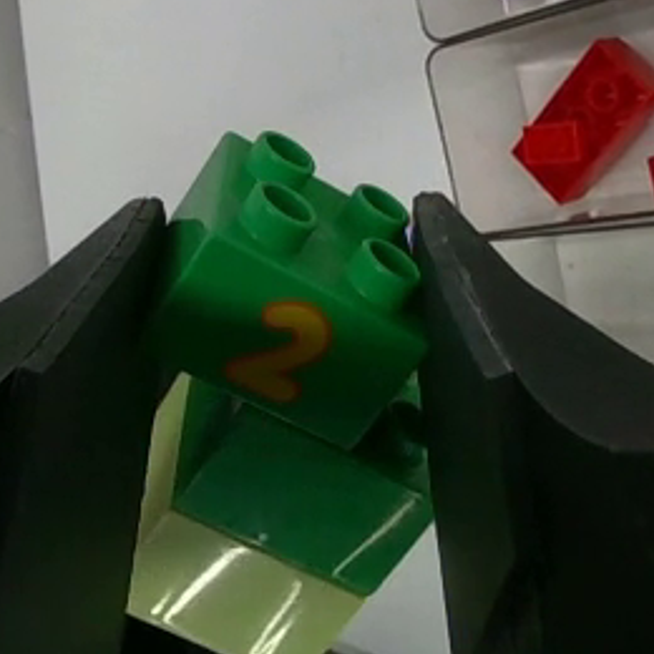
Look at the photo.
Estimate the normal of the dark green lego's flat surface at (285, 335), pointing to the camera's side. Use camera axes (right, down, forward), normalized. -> [-0.02, 0.53, -0.84]
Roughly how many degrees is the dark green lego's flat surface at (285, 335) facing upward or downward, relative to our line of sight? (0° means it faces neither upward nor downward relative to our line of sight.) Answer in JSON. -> {"direction": "down", "degrees": 33}
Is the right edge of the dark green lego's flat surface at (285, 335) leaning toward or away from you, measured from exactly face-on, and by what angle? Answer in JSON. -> {"direction": "toward", "degrees": 4}
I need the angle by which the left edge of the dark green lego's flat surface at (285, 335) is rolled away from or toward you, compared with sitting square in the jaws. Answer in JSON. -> {"direction": "away", "degrees": 1}
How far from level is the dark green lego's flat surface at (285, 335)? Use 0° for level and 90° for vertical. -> 45 degrees
